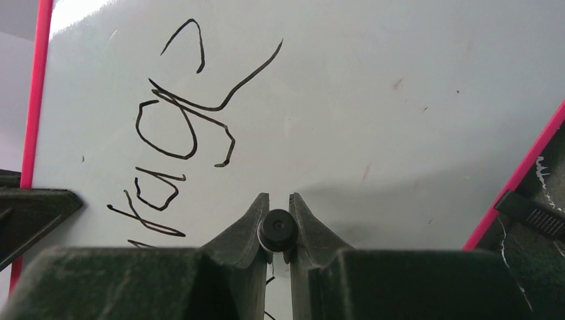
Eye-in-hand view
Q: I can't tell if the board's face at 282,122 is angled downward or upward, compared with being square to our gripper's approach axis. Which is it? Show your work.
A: Normal (right, down, forward): x=-0.03, y=0.29, z=-0.96
Fingers: x=-0.01, y=-0.76, z=0.65
Result: up
